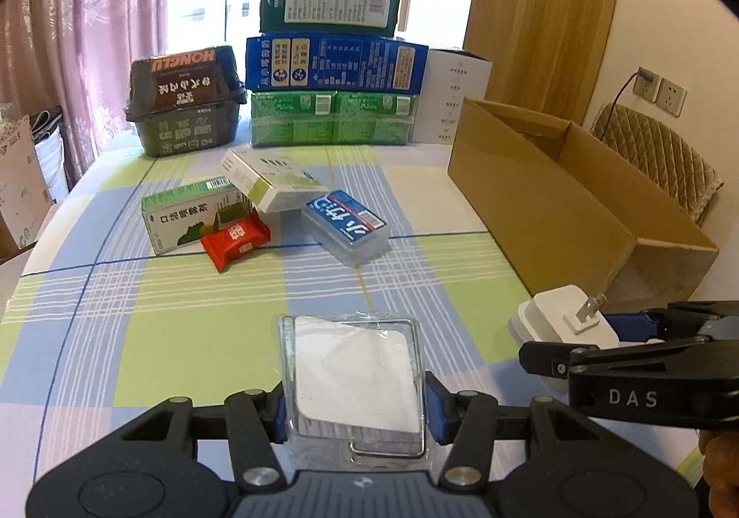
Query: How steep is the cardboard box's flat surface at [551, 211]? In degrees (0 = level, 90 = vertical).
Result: 87°.
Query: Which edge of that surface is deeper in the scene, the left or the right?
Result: The left edge.
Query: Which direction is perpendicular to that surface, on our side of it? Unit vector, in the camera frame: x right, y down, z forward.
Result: x=-0.98, y=0.06, z=-0.19
